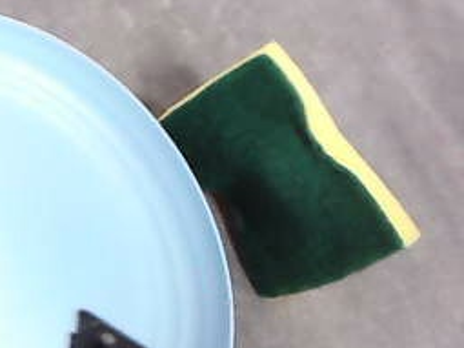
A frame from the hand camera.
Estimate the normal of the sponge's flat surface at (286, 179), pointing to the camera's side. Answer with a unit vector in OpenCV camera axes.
[-0.44, 0.27, -0.86]

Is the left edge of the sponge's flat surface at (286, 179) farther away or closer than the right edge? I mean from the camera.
farther away

